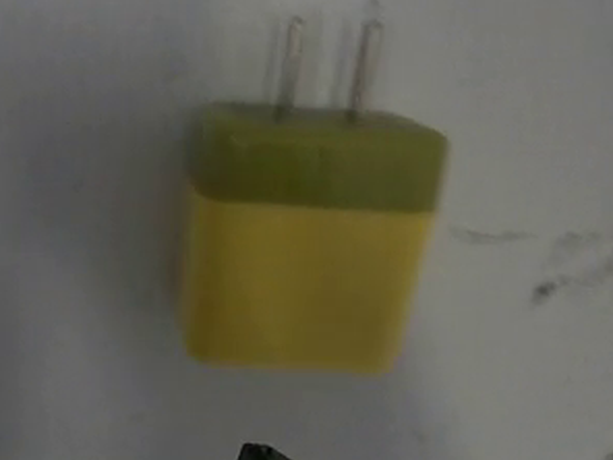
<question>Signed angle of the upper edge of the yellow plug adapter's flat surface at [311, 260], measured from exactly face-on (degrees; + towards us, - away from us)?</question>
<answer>22</answer>
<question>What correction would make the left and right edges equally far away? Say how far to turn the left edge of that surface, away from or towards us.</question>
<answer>Turn it 12° away from us.</answer>
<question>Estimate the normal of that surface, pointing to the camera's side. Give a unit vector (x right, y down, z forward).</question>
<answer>(0.19, 0.33, -0.93)</answer>
